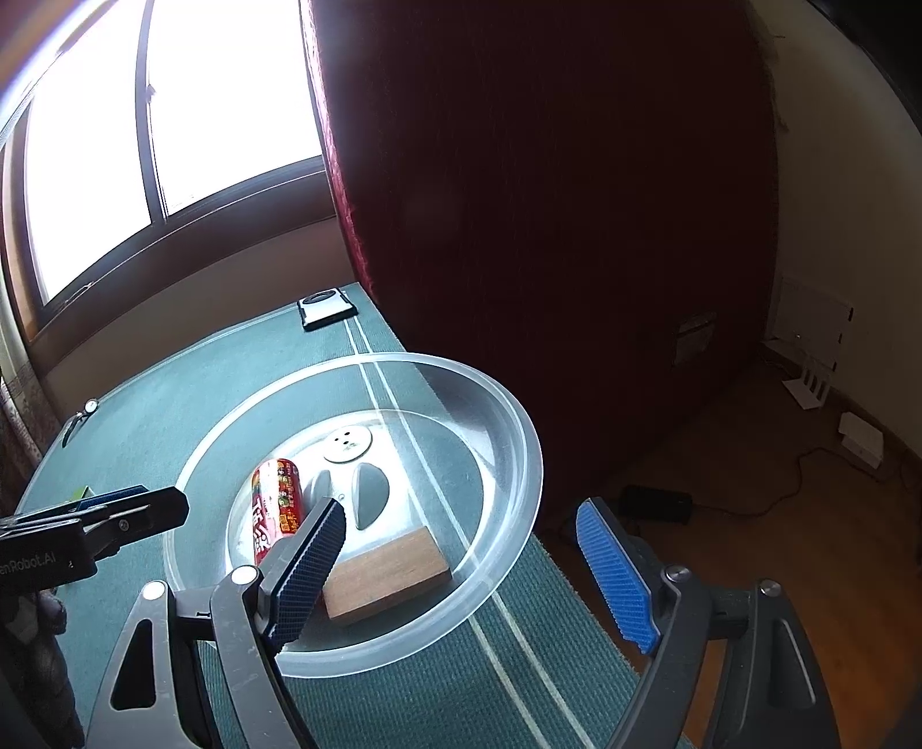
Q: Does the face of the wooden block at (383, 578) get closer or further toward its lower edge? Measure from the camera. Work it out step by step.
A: Normal (right, down, forward): [-0.11, -0.82, -0.56]
Result: closer
